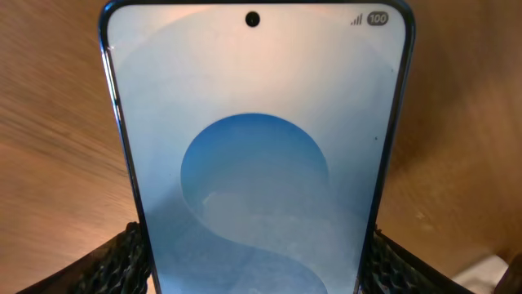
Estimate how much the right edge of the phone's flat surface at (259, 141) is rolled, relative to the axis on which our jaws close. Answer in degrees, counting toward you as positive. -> 2
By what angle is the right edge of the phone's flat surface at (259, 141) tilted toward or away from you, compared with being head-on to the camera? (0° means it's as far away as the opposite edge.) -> 2 degrees toward.
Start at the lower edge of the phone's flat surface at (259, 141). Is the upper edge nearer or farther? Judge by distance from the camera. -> Nearer.
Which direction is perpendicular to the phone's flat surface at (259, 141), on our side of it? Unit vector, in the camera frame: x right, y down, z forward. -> [-0.03, 0.39, -0.92]
